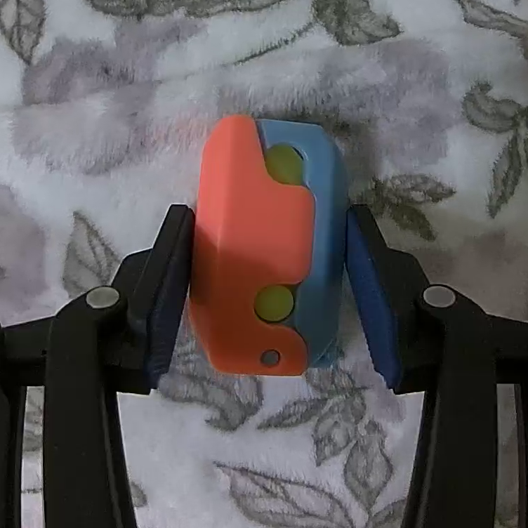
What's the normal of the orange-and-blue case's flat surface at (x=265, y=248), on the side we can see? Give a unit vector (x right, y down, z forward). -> (0.12, 0.04, -0.99)
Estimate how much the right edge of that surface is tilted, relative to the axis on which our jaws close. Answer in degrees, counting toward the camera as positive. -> -6
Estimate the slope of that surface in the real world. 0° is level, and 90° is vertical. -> 5°
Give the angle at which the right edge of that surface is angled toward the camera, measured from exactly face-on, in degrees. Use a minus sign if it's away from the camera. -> -7
